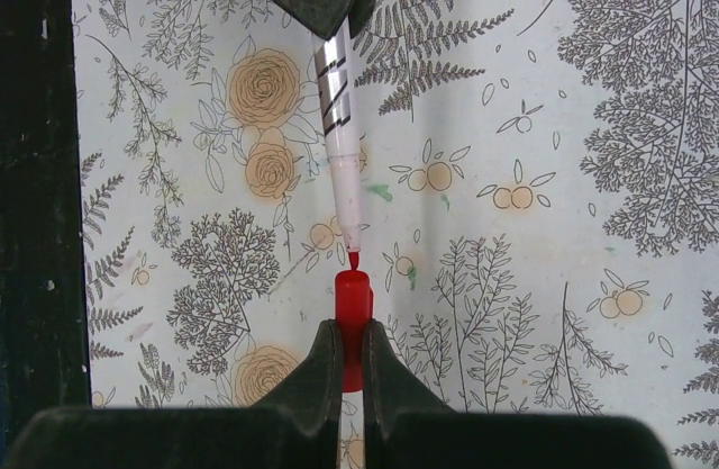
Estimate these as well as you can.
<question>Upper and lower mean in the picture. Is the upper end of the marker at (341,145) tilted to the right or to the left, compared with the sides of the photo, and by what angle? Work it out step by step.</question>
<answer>Ends: upper (327,22); lower (354,252)
Result: to the left by 7 deg</answer>
